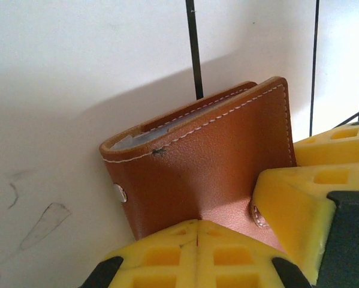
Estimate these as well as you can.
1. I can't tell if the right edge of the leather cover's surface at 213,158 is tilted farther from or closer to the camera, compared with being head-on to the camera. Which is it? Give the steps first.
Normal (right, down, forward): (0.50, 0.25, -0.83)
Result: farther from the camera
